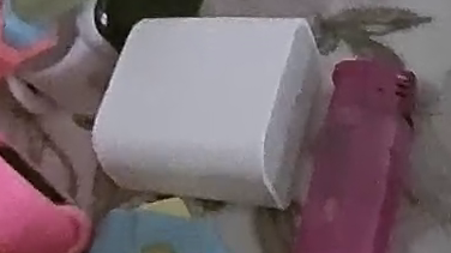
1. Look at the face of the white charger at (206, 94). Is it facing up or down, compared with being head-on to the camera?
up
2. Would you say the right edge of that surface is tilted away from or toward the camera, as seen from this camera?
toward the camera
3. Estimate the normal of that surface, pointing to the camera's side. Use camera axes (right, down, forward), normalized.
[-0.31, -0.51, -0.80]
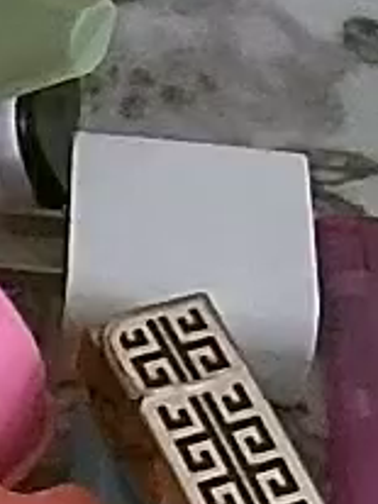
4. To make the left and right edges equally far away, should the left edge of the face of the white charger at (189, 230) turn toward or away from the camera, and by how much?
turn it 10° away from the camera
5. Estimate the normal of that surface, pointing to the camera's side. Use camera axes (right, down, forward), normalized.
[0.14, -0.61, -0.78]
